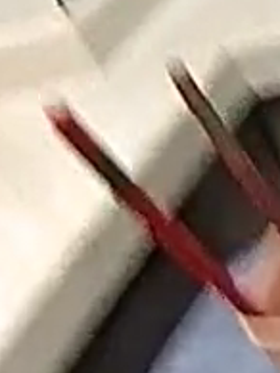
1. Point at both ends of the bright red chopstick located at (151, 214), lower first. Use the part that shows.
(257, 318) and (48, 106)
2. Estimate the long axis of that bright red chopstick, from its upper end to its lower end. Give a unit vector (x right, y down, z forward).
(0.65, 0.66, 0.38)
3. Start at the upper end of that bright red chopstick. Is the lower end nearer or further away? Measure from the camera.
further away
